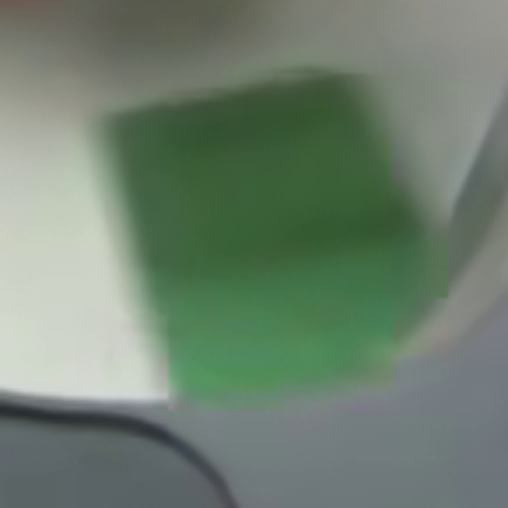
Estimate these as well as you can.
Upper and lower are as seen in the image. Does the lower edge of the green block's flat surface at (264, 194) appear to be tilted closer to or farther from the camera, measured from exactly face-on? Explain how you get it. Normal (right, down, forward): x=-0.10, y=-0.69, z=-0.72
Result: Closer.
